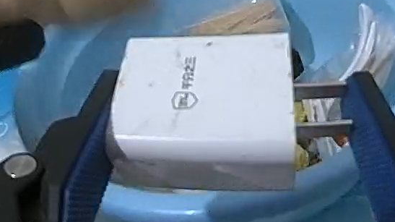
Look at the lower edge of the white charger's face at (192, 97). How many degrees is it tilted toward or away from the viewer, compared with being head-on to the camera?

Toward the viewer by 32°

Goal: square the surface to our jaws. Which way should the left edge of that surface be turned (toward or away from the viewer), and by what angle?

Turn it toward the viewer by 3°

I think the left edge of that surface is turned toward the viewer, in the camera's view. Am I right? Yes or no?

No

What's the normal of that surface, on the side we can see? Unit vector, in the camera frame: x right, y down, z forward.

x=-0.12, y=-0.50, z=-0.86

